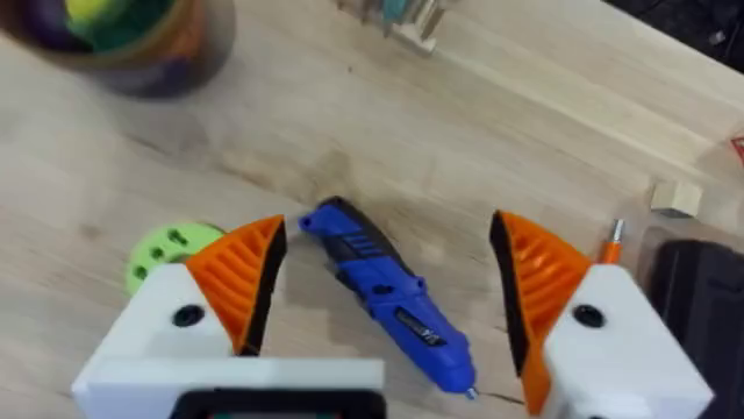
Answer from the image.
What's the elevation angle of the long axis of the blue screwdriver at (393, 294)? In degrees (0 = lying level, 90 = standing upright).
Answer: 5 degrees
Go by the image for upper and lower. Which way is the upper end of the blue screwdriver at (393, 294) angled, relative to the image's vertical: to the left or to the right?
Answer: Left
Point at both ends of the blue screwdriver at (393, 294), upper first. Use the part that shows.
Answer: (320, 202) and (475, 397)
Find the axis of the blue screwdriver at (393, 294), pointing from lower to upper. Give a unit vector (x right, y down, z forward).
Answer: (-0.62, -0.78, 0.01)
